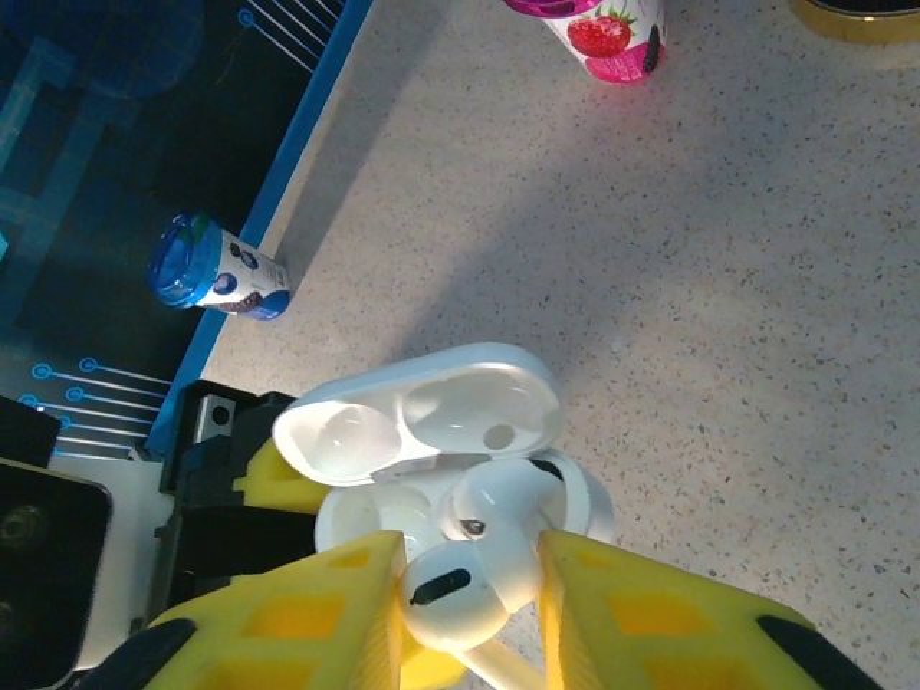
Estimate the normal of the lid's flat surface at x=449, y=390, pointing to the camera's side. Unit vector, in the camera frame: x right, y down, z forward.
(-0.27, 0.53, -0.80)
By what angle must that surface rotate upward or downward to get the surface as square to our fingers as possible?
turn it 8 degrees up
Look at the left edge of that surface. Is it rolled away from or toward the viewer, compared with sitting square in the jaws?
away
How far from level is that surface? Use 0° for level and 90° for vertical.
52 degrees
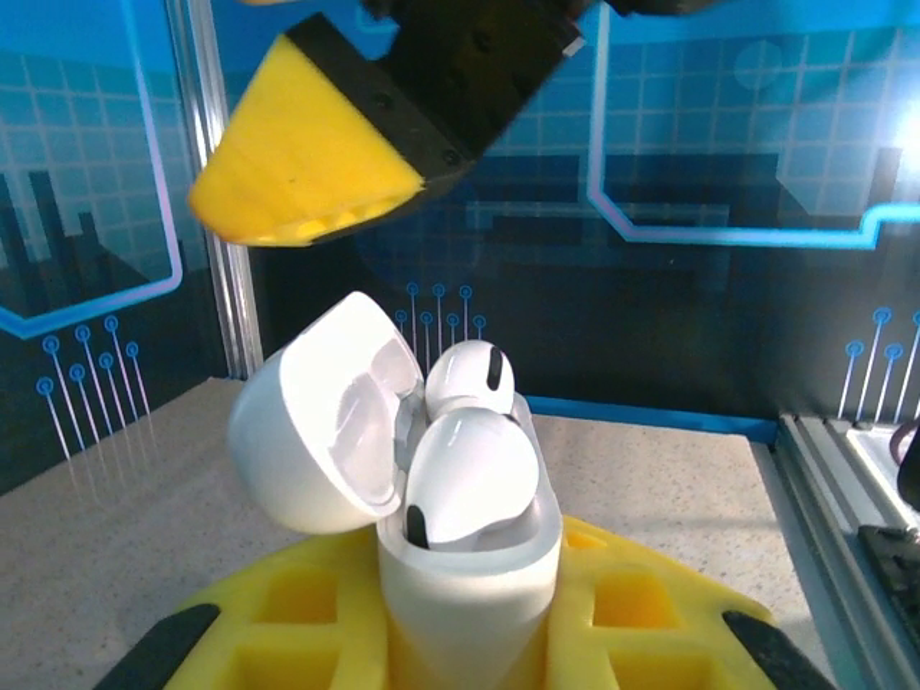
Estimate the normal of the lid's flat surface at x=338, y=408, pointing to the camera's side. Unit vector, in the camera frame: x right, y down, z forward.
(0.80, -0.56, -0.19)
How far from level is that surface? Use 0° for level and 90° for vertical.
55 degrees
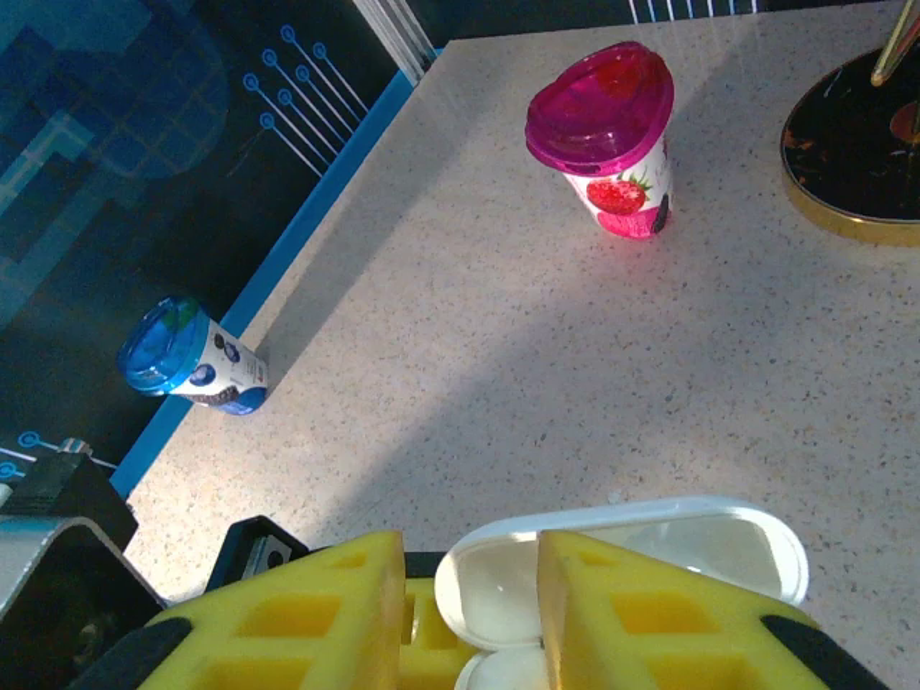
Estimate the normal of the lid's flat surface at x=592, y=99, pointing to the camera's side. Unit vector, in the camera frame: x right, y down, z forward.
(-0.57, -0.37, -0.74)
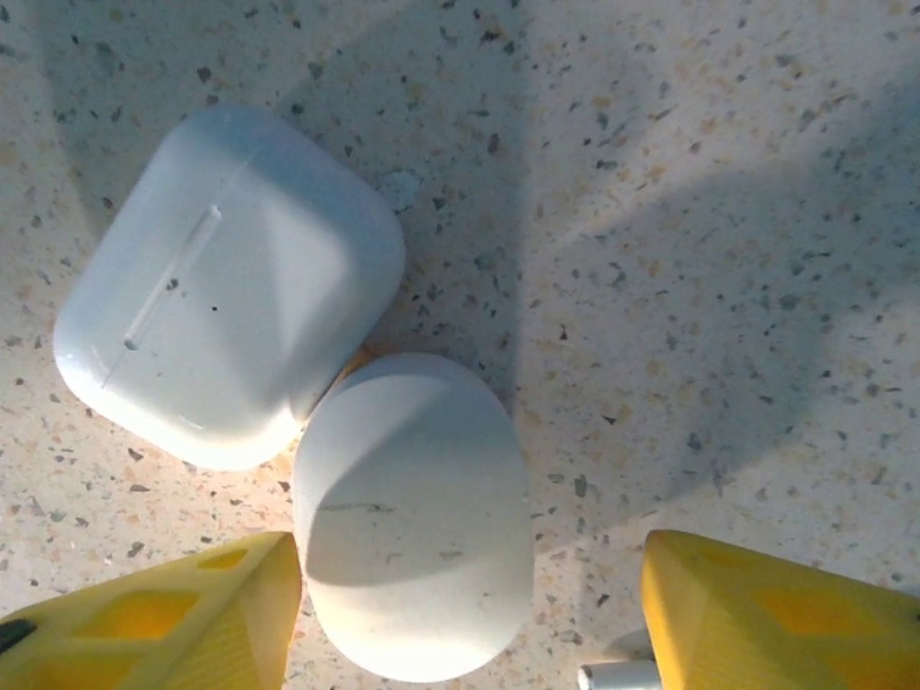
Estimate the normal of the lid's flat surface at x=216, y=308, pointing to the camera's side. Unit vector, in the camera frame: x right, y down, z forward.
(0.12, 0.30, -0.95)
